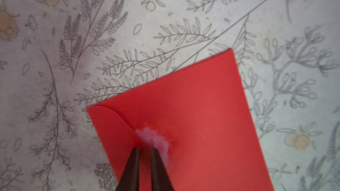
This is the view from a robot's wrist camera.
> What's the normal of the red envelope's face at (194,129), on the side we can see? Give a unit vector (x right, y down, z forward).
[0.15, 0.24, -0.96]
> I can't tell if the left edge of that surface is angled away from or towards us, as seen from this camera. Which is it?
Towards.
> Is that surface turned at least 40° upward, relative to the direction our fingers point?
Nope.
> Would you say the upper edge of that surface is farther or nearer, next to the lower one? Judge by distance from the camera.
Nearer.
